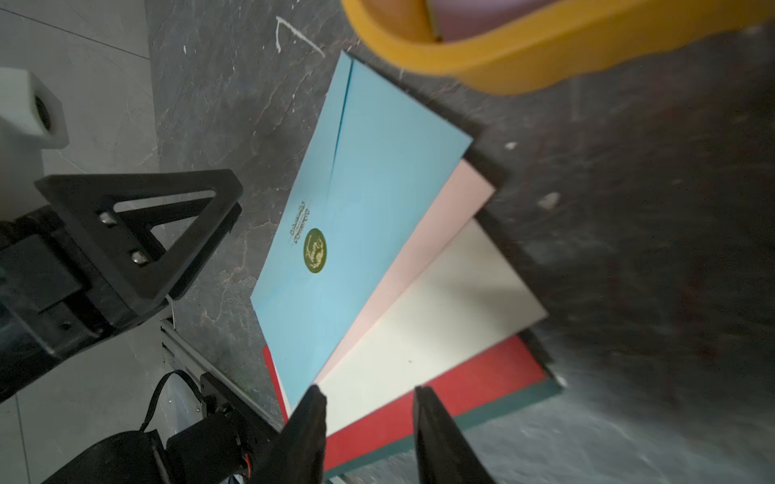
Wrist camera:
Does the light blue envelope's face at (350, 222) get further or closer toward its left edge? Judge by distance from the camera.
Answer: Further.
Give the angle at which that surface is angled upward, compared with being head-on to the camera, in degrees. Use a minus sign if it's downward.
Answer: -1
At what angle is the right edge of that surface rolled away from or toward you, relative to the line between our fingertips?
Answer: 39 degrees toward me.
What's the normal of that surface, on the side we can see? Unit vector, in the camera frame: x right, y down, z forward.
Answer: x=-0.59, y=0.06, z=-0.81
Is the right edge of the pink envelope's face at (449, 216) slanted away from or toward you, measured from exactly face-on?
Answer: Toward me.
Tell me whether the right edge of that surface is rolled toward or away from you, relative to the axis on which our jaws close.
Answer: Toward me.
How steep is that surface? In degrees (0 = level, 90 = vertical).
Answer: 4 degrees.
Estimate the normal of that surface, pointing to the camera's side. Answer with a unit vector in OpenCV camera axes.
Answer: x=-0.58, y=0.16, z=-0.80
